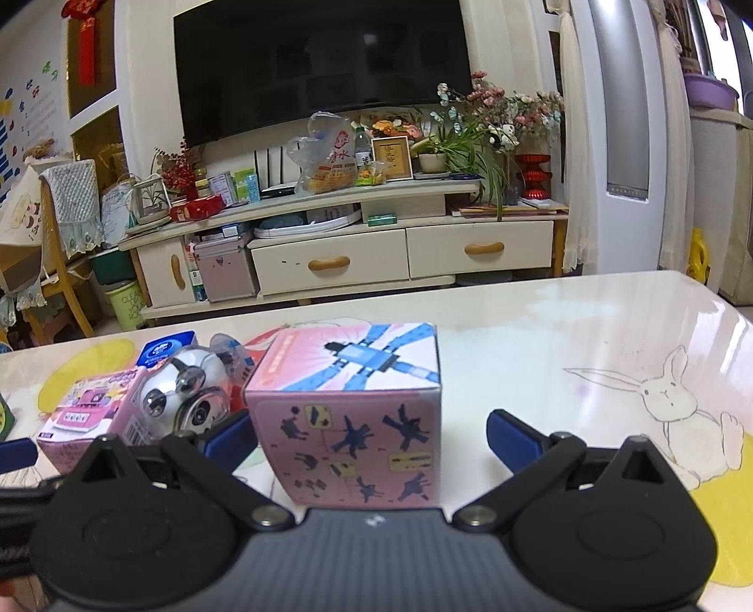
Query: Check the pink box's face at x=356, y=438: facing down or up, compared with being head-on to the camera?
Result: Down.
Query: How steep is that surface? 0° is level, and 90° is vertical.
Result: 87 deg.
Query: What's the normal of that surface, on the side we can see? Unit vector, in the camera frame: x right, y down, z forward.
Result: [-0.05, 0.41, -0.91]
